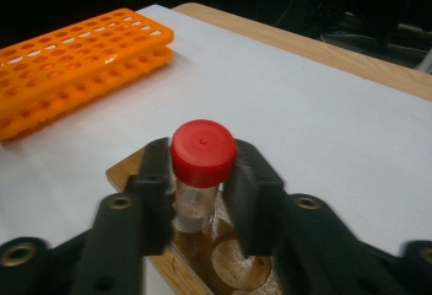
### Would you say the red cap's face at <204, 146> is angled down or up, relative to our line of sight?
up

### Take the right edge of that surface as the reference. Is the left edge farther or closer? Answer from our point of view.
closer

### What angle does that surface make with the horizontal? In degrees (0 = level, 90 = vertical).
12°

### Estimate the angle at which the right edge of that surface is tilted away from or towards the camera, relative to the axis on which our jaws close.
away by 5°

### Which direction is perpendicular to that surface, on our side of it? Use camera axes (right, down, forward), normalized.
x=0.23, y=-0.57, z=-0.79

